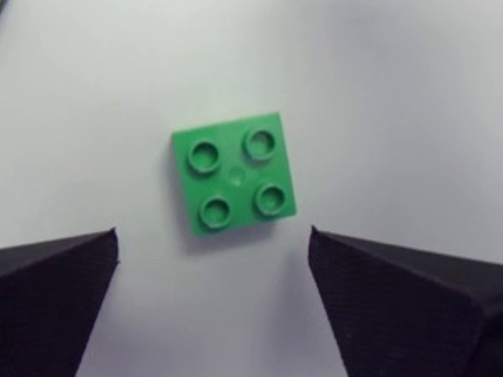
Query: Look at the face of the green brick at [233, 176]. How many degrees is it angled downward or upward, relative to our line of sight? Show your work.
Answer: Normal (right, down, forward): x=0.17, y=0.17, z=-0.97
Result: downward by 8 degrees
